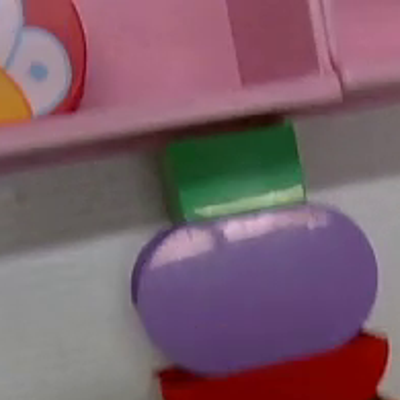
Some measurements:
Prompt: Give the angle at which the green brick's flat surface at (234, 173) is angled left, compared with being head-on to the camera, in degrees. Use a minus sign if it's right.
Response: -9

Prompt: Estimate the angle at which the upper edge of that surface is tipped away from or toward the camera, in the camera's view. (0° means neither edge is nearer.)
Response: 3° away

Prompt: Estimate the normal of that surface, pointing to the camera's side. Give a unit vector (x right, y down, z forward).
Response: [0.12, -0.03, -0.99]

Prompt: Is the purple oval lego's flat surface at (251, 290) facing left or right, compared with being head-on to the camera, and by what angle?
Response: 11° right

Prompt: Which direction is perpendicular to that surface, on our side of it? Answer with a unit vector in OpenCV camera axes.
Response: [0.13, -0.03, -0.99]

